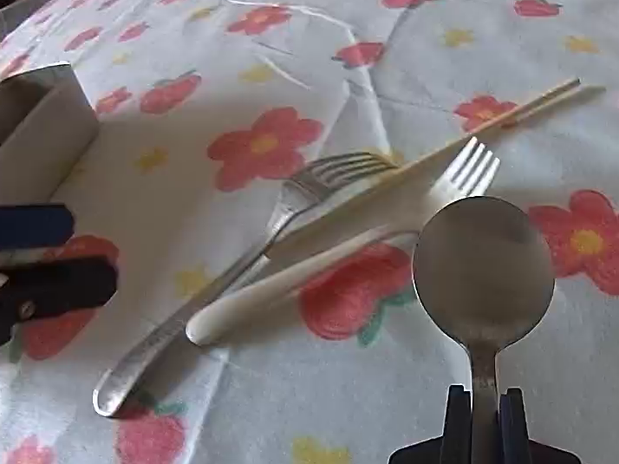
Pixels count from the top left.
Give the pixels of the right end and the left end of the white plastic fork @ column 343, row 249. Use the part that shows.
column 503, row 165 and column 188, row 338

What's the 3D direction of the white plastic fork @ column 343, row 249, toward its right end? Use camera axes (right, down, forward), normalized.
x=0.88, y=-0.46, z=0.12

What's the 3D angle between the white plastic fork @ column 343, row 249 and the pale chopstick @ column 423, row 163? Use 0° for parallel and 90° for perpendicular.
3°

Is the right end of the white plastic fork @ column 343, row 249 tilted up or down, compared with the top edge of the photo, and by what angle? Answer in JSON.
{"direction": "up", "degrees": 29}

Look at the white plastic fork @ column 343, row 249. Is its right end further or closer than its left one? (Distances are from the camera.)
further

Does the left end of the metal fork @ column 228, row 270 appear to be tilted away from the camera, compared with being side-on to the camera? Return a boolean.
false

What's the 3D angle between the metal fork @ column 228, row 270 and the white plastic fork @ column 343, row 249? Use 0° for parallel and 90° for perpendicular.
18°

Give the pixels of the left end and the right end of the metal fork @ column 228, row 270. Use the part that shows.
column 97, row 412 and column 372, row 139

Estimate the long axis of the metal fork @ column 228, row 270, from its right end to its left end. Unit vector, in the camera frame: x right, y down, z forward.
x=-0.70, y=0.65, z=-0.28

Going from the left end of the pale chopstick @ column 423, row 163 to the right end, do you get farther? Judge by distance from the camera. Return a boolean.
true

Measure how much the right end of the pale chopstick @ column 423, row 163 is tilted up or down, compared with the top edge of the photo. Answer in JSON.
{"direction": "up", "degrees": 29}

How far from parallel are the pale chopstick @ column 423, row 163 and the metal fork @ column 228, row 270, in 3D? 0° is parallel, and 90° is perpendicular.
15°

